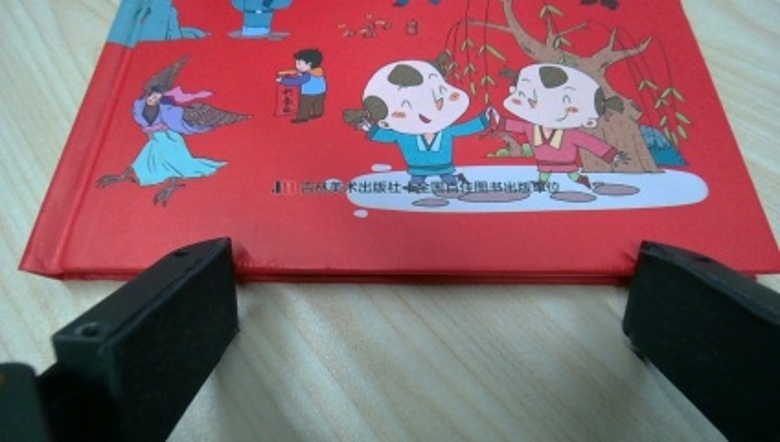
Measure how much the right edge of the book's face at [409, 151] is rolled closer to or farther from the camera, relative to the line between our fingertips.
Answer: Closer by 1 degree.
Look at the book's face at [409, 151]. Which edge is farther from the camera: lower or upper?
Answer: Upper.
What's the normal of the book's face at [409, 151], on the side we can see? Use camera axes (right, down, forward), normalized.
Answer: [-0.01, -0.43, -0.90]
